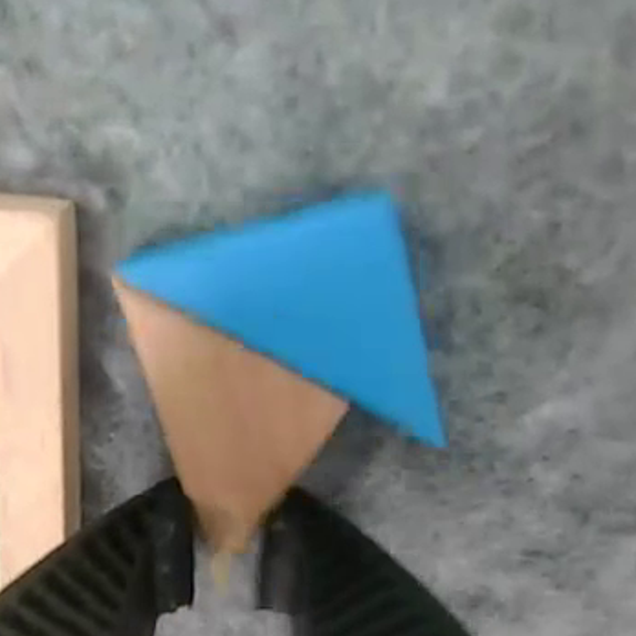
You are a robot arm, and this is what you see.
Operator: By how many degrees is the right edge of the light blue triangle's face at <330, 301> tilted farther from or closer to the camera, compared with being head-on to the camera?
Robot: 4° farther from the camera
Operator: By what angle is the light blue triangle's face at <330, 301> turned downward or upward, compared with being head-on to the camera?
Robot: 19° downward
